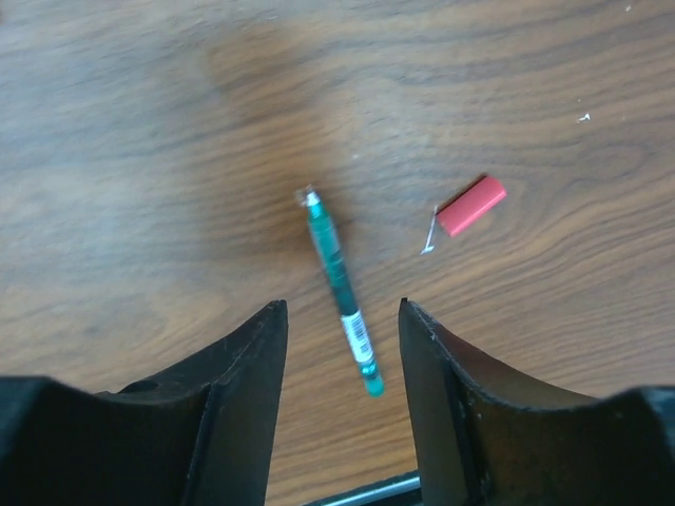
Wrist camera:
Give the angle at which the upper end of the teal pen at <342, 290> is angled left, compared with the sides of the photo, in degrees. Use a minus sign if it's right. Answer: 19
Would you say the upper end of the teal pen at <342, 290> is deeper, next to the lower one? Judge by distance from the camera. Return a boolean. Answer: False
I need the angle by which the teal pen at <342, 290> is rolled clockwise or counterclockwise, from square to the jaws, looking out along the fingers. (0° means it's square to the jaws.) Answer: 16 degrees counterclockwise.
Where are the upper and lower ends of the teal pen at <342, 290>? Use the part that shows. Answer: <307, 187> and <378, 396>
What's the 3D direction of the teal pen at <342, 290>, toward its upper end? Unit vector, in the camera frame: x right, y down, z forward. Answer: [-0.28, -0.84, -0.47]
